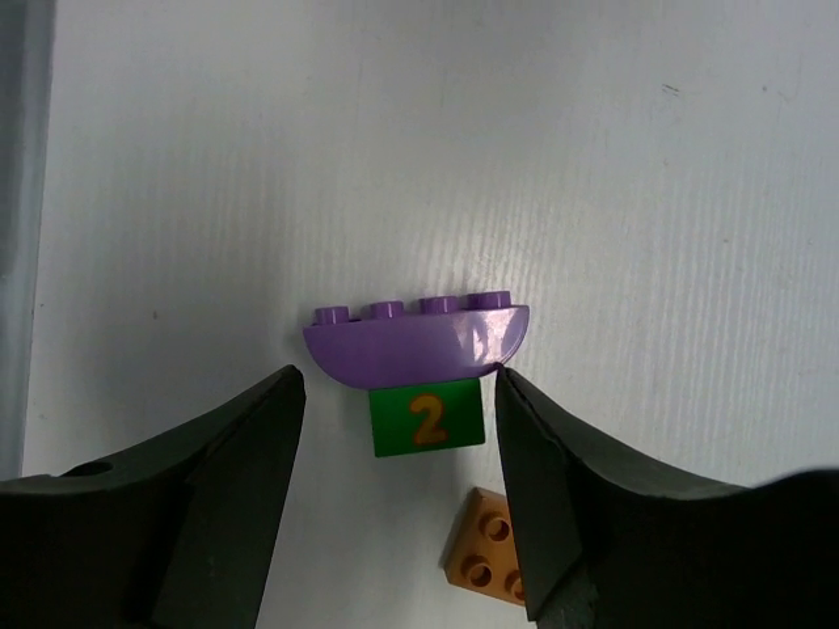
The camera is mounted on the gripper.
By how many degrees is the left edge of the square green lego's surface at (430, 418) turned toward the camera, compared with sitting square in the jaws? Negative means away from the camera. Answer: 2
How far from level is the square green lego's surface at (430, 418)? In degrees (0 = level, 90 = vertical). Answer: 5°
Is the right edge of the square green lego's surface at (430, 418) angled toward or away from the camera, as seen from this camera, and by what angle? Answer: away by 3°
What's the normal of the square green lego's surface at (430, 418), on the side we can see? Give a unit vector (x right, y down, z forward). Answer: (0.04, 0.06, -1.00)
